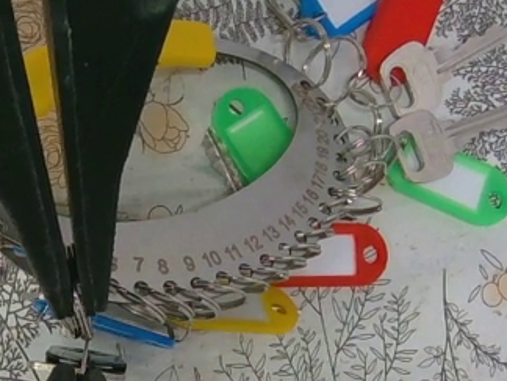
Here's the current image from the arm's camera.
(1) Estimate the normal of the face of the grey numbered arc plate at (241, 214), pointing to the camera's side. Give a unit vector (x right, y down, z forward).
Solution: (0.45, -0.56, -0.69)
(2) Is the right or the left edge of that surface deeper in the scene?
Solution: the right edge
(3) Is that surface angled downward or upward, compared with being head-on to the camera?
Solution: upward
